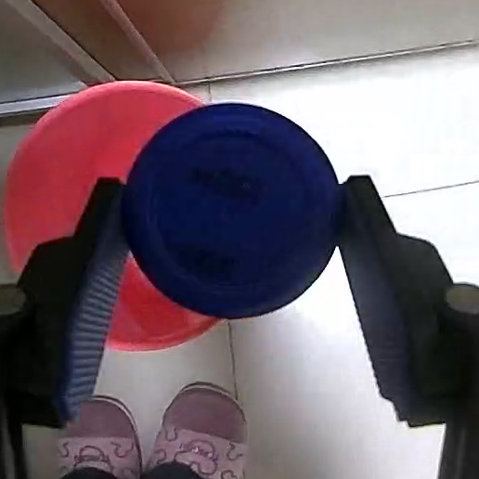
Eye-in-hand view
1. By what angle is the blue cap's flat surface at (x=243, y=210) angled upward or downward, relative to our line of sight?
down by 2 degrees
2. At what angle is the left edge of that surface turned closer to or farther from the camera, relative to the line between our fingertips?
farther by 7 degrees
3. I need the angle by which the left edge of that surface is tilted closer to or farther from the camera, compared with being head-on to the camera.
farther by 6 degrees
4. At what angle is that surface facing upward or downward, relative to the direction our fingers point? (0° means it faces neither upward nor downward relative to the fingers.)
up by 29 degrees
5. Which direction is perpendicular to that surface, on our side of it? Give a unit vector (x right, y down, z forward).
[-0.11, 0.09, -0.99]
